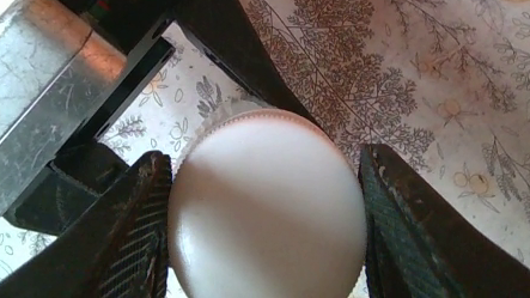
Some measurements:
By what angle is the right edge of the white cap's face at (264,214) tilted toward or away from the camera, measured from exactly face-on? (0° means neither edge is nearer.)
1° away
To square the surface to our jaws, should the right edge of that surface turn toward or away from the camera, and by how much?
0°
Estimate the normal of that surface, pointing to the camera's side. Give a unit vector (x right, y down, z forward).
x=0.01, y=0.01, z=-1.00
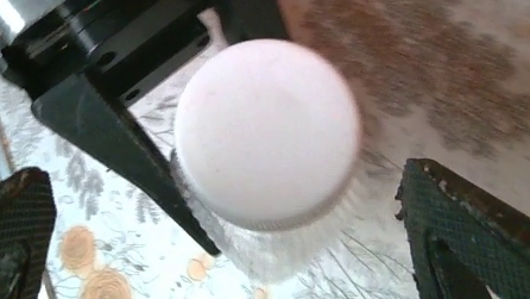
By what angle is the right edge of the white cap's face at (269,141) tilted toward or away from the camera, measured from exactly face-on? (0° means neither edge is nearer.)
0°
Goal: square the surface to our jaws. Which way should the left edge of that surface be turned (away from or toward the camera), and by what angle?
Turn it 5° toward the camera
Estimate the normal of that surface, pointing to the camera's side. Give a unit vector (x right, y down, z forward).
x=-0.01, y=-0.17, z=-0.99
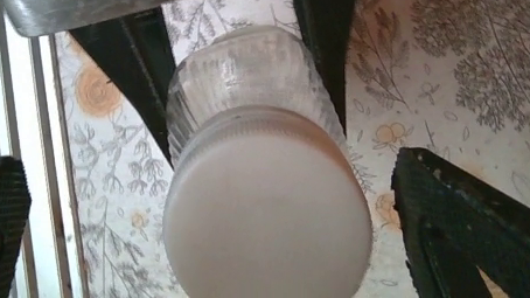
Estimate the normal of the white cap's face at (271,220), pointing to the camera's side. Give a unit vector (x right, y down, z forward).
x=0.01, y=0.24, z=-0.97
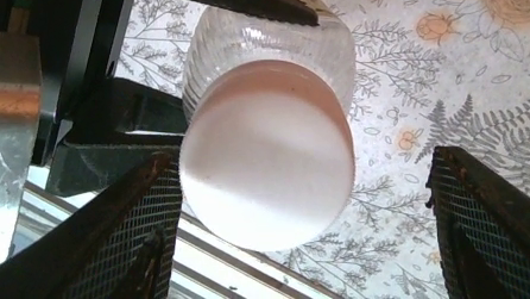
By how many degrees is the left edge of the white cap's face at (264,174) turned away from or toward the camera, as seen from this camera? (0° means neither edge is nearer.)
1° away
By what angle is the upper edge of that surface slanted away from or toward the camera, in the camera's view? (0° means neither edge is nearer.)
26° toward
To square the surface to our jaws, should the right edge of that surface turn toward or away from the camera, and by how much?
Turn it 3° toward the camera
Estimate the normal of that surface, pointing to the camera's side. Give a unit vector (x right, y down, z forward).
x=-0.02, y=0.39, z=-0.92
